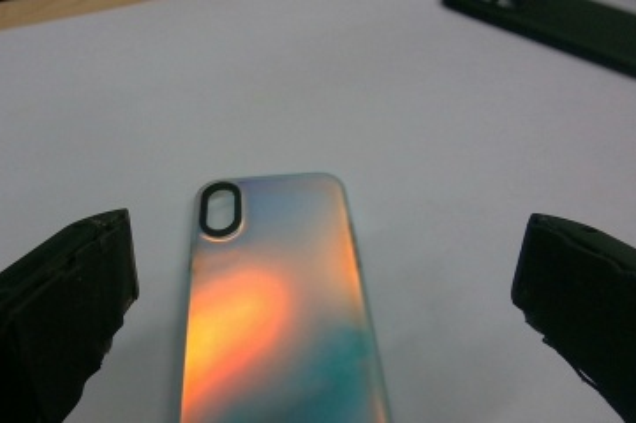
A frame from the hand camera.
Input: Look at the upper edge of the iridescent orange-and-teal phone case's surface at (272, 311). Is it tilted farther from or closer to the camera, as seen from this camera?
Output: Farther from the camera
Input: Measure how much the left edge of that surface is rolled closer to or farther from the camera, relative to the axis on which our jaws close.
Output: Closer to the camera by 1 degree
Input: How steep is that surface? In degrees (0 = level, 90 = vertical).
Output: 1 degree
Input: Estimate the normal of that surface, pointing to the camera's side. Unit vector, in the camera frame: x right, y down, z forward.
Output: [0.08, -0.57, -0.82]
